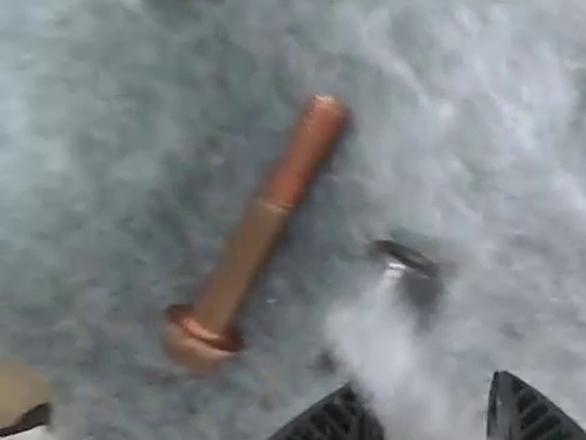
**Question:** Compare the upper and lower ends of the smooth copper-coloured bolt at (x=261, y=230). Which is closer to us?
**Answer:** upper

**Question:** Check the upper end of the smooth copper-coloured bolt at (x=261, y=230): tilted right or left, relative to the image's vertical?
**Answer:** right

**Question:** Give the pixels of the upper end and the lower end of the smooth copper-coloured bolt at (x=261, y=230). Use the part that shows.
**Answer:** (x=334, y=97) and (x=186, y=367)

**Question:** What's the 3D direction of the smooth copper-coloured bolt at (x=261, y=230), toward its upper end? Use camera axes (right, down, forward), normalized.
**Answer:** x=0.47, y=-0.86, z=-0.20

